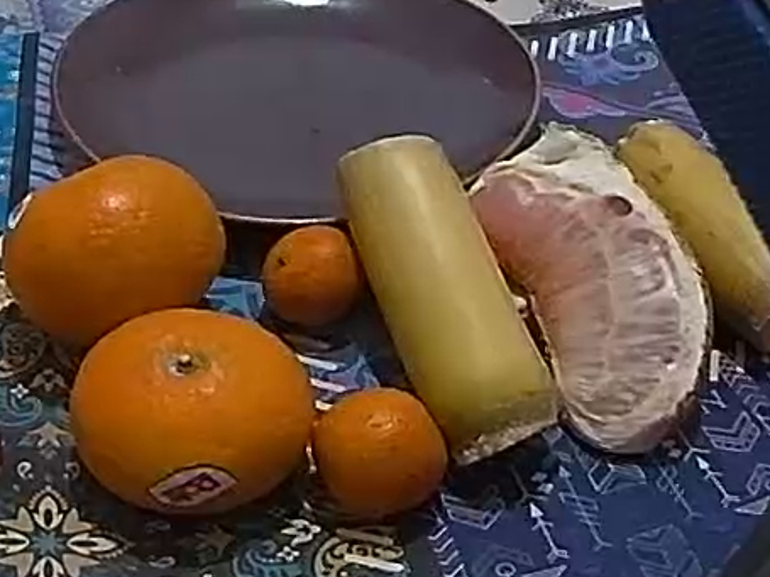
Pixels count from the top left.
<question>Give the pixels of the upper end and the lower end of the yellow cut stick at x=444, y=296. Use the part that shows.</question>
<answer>x=379, y=139 and x=508, y=449</answer>
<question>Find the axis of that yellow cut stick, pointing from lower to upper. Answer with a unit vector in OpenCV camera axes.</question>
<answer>[-0.31, -0.85, 0.43]</answer>
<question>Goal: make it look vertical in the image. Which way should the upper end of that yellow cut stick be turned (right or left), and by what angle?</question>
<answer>Turn it 23° right.</answer>
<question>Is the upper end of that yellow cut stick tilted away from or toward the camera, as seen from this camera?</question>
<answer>Away.</answer>
